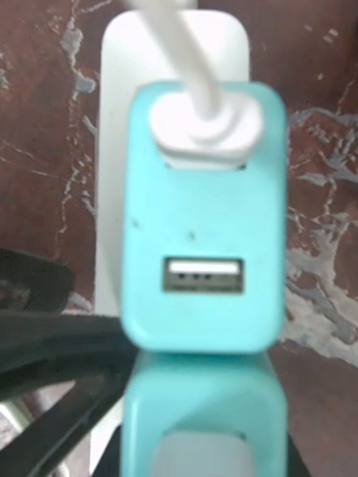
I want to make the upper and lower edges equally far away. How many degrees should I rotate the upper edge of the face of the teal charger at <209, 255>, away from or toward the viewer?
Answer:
turn it 3 degrees away from the viewer
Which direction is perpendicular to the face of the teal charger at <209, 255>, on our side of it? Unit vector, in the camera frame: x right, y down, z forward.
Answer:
[-0.06, 0.01, -1.00]
